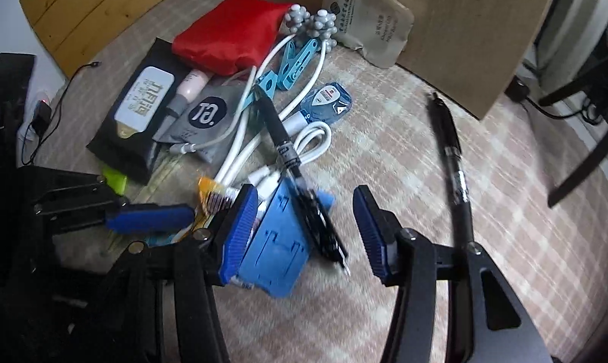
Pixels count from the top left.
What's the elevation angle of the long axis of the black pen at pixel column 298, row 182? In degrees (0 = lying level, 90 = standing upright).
8°

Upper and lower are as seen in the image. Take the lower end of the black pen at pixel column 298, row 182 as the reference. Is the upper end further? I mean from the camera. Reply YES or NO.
YES

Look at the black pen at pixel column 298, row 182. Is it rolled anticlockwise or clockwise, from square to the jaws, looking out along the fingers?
anticlockwise

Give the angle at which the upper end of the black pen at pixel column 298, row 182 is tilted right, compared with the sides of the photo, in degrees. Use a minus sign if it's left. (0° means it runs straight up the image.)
-24

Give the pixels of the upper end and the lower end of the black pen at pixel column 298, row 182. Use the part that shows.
column 257, row 84 and column 343, row 277

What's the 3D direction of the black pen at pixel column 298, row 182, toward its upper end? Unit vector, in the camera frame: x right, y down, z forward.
x=-0.40, y=-0.90, z=0.18

